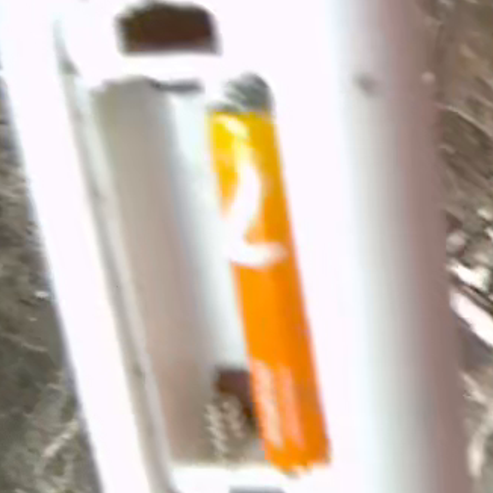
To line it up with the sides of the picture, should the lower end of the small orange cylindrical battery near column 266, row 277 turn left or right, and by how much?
turn it left by 8°
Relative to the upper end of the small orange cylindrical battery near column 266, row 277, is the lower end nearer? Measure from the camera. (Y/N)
N
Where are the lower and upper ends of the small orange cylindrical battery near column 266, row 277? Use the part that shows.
column 295, row 472 and column 237, row 78
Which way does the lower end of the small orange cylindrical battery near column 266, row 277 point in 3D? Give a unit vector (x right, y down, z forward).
x=0.14, y=0.96, z=0.24
